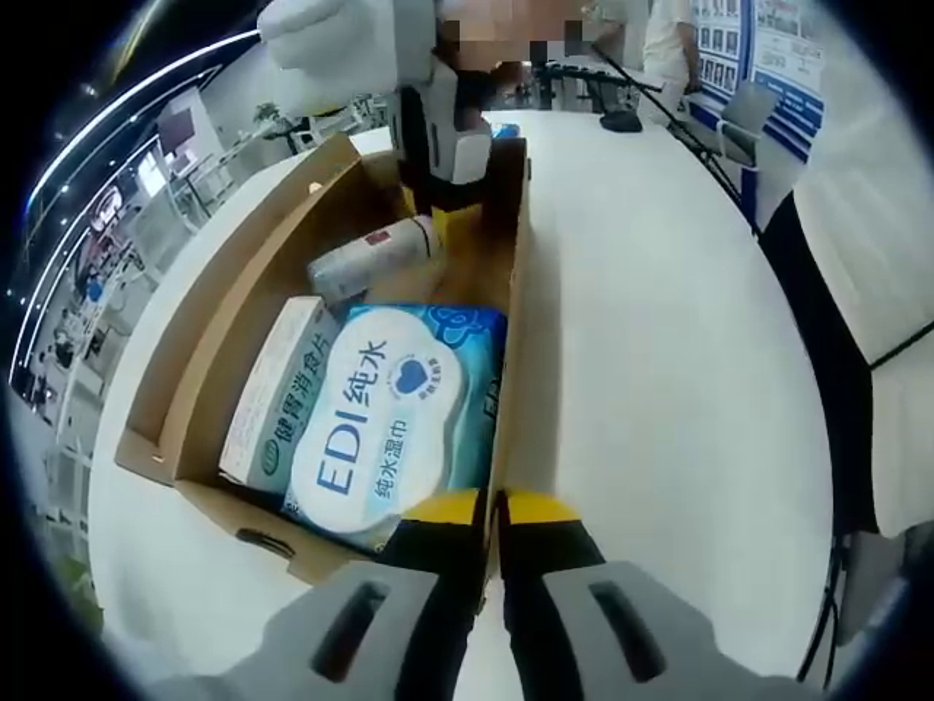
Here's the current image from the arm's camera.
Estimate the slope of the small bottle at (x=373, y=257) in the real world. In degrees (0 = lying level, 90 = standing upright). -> 7°
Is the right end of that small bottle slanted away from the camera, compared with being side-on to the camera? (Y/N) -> Y
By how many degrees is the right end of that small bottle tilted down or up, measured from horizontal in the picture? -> up by 26°
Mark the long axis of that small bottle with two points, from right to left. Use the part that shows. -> (x=434, y=230) and (x=313, y=289)
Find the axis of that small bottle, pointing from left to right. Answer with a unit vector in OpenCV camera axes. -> x=0.82, y=-0.49, z=0.29
